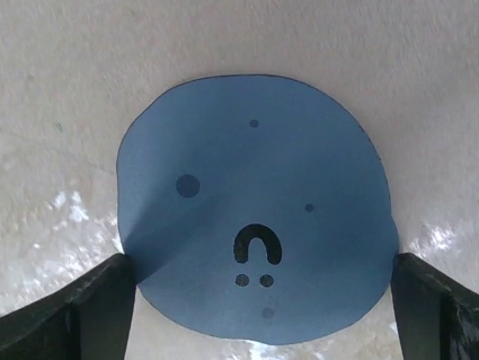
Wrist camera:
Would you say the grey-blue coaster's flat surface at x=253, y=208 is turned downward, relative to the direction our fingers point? no
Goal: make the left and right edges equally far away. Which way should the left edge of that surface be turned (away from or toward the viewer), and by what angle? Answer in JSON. {"turn": "toward", "degrees": 2}
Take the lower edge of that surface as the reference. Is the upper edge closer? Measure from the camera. yes
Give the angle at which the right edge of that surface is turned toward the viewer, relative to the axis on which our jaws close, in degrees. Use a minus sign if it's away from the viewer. 0
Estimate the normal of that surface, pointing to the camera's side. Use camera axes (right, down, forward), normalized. (-0.06, 0.24, -0.97)
